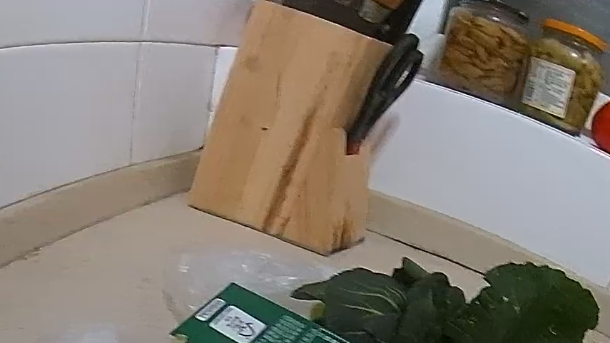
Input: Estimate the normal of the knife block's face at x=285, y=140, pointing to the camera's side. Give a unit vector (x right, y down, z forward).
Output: [-0.51, 0.09, -0.85]
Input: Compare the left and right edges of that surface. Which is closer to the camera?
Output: Right.
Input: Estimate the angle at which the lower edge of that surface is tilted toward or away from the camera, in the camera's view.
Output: 3 degrees away.
